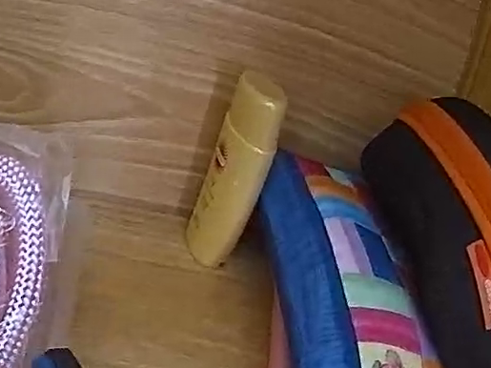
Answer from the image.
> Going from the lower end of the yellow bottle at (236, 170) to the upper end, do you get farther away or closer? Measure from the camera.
Closer.
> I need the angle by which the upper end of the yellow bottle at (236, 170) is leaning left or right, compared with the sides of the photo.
19 degrees right.
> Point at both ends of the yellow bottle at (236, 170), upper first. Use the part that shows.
(265, 76) and (201, 263)
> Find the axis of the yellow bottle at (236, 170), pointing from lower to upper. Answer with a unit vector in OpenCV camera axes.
(0.33, -0.82, -0.46)
